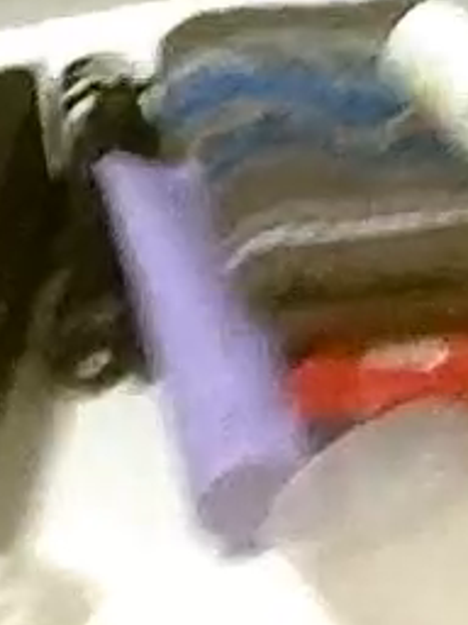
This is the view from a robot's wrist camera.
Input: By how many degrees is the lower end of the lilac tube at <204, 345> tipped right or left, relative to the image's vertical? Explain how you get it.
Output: Ends: lower <273, 543>; upper <130, 148>
Result: Right by 20°.
